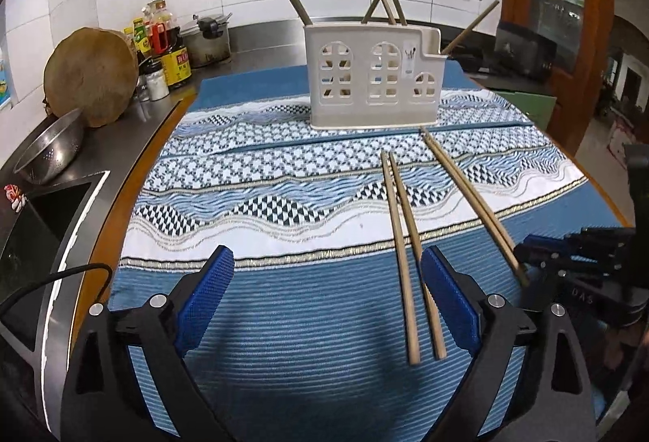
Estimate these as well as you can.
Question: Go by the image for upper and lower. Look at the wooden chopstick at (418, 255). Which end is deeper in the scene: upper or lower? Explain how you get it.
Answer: Ends: upper (388, 152); lower (439, 359)
Axis, lower to upper (right, down, forward): [0.01, -0.78, 0.63]
Result: The upper end

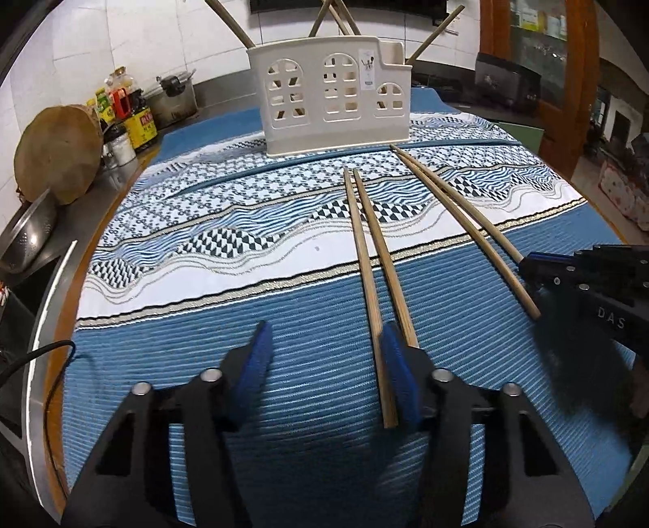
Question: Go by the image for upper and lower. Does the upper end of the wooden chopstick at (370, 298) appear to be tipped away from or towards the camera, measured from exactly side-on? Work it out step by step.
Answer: Ends: upper (344, 168); lower (389, 428)
Axis, lower to upper (right, down, forward): [-0.04, -0.77, 0.64]
Result: Away from the camera

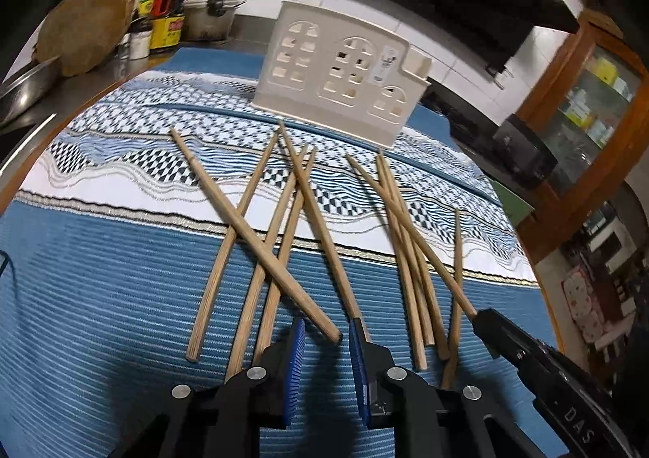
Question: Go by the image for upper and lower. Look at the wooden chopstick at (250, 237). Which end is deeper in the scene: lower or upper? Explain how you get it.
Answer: Ends: upper (170, 129); lower (339, 341)
Axis, lower to upper (right, down, forward): [-0.66, -0.67, 0.33]
Result: The upper end

